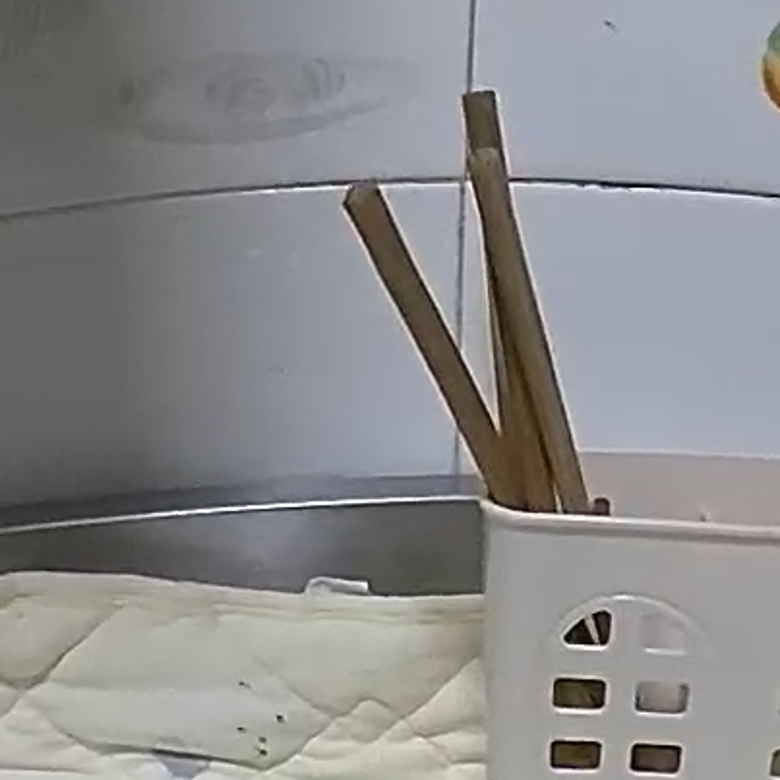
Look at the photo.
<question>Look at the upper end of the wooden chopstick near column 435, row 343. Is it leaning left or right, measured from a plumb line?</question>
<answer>Left.</answer>
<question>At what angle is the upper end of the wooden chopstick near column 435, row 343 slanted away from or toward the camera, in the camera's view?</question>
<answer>24 degrees toward the camera.</answer>
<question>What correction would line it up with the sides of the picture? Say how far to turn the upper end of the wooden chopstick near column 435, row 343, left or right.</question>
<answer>Turn it 26 degrees right.</answer>
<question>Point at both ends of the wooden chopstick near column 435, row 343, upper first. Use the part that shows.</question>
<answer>column 355, row 183 and column 514, row 504</answer>
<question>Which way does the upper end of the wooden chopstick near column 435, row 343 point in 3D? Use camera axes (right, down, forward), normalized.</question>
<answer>x=-0.43, y=-0.81, z=-0.41</answer>
